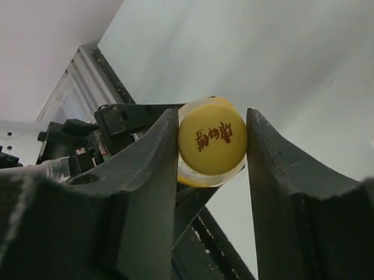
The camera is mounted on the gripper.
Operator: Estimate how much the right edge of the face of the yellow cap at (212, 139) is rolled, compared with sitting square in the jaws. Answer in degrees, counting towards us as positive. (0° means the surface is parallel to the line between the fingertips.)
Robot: -5
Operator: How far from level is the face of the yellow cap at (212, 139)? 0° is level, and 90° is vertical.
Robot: 41°
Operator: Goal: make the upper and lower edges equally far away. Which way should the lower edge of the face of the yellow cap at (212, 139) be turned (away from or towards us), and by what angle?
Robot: Turn it 5° away from us
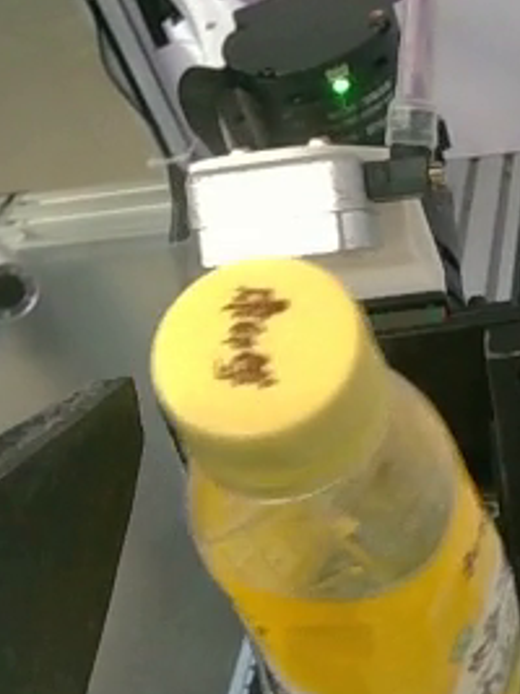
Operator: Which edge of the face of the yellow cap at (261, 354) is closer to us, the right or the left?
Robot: Right
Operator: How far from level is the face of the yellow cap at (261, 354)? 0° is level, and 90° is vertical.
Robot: 21°
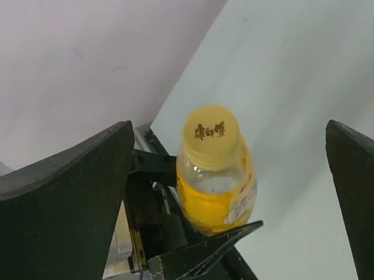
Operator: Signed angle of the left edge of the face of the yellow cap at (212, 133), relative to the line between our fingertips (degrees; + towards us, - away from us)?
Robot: -1
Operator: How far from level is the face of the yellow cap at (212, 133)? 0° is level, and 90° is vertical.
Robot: 41°
